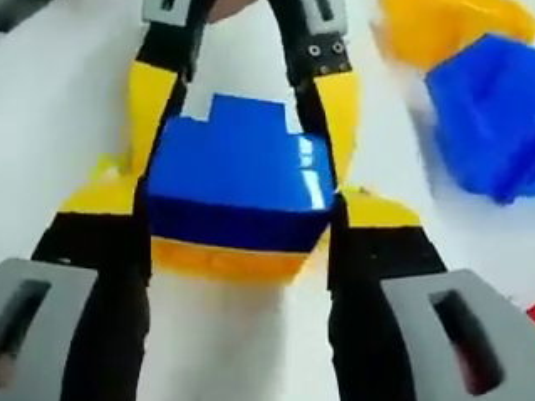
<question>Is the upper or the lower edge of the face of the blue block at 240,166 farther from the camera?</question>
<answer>The upper edge.</answer>
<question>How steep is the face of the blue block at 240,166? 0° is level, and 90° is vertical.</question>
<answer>1°.</answer>
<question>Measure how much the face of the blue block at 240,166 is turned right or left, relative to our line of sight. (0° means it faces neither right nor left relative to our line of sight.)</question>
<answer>10° right.</answer>
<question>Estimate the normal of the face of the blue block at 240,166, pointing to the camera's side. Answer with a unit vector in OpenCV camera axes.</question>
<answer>[0.18, -0.57, -0.80]</answer>
